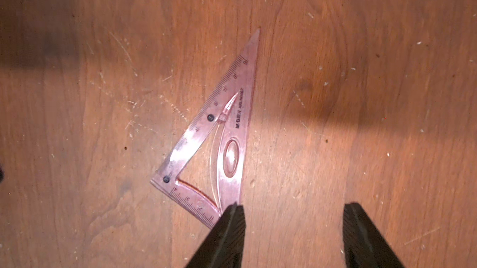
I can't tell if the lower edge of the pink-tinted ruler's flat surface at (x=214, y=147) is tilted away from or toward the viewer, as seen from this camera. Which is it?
Away
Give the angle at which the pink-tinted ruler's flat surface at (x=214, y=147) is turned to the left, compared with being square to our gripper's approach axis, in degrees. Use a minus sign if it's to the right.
2
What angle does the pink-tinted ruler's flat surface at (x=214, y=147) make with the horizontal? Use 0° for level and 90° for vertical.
0°
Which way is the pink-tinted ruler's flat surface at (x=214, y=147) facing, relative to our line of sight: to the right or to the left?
Left
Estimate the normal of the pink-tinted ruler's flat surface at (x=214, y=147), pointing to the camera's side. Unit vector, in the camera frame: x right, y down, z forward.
[-0.27, 0.35, -0.90]
